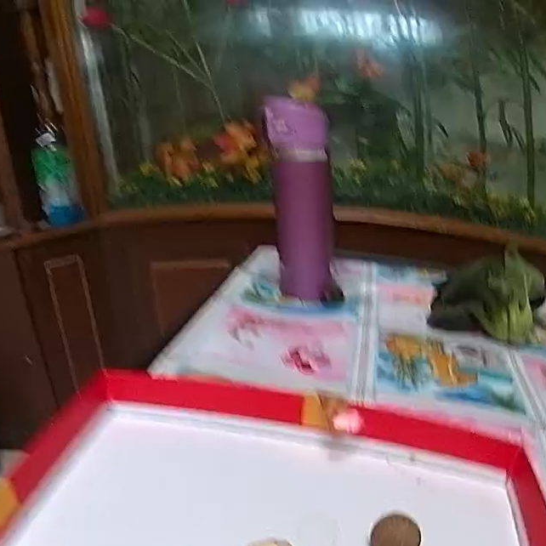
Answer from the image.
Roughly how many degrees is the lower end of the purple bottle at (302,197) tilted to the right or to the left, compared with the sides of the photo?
to the right by 4°
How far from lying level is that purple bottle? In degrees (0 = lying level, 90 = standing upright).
87°
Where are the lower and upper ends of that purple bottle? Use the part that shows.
(307,300) and (293,96)
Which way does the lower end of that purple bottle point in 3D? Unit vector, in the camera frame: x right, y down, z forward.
(0.03, 0.96, 0.27)
